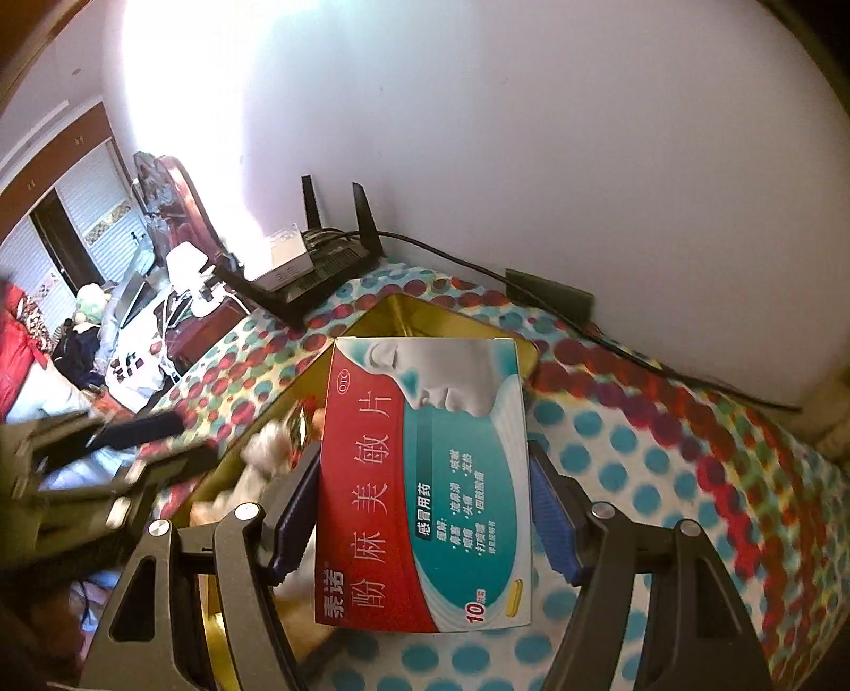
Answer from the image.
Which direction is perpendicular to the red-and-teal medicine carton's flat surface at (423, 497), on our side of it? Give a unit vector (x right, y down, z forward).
(0.02, -0.54, -0.84)

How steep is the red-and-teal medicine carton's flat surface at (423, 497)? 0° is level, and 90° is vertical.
15 degrees.

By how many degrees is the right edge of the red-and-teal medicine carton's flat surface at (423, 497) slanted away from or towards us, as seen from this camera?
1 degree away from us.

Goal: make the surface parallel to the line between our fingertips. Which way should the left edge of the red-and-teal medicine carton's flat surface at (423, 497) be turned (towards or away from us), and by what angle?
Turn it 1 degree away from us.

